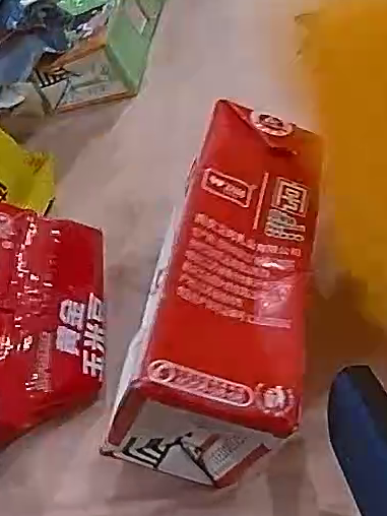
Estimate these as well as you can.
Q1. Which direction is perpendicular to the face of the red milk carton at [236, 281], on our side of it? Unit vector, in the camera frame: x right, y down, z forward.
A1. [0.29, -0.54, -0.79]

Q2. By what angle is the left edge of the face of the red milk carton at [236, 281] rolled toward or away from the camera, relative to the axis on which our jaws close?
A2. 14 deg toward the camera

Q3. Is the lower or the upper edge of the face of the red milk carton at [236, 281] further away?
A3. the upper edge

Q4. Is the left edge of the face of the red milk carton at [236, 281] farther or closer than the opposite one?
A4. closer

